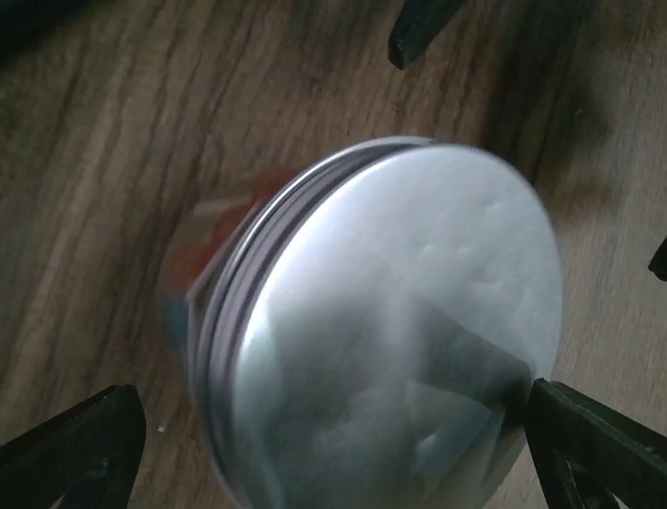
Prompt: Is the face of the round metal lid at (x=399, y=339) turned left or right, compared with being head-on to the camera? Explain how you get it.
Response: Normal (right, down, forward): x=0.39, y=0.10, z=-0.92
Result: Right

